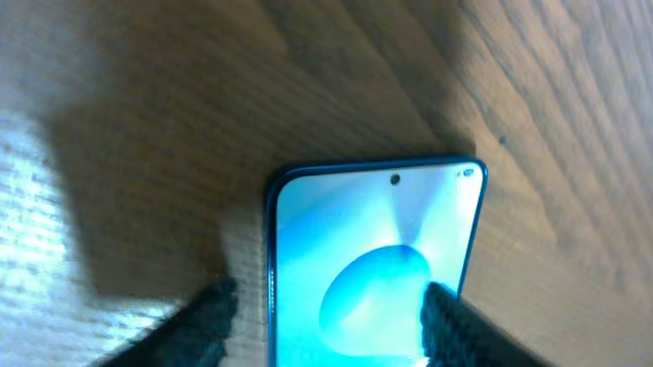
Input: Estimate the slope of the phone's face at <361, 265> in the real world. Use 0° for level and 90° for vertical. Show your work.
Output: Normal (right, down, forward): x=0.35, y=0.31, z=-0.88
Up: x=0.40, y=0.32, z=-0.86
Result: 3°.
